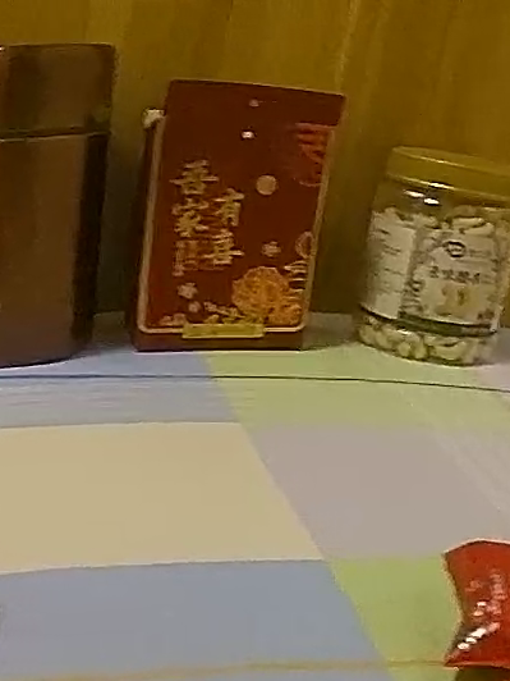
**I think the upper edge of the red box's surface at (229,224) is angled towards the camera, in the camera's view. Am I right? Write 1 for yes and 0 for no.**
1

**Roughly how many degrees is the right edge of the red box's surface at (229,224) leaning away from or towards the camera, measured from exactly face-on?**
14 deg away

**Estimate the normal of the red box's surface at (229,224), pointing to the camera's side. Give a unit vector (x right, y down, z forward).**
x=0.26, y=0.28, z=-0.92

